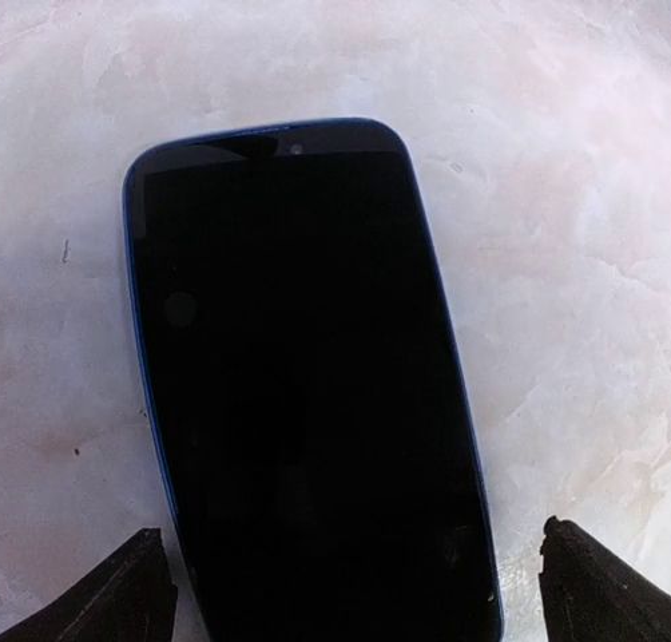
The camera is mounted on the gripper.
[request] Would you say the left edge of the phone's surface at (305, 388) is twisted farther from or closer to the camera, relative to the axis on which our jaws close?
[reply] Closer to the camera
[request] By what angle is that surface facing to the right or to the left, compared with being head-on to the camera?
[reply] To the right by 4 deg
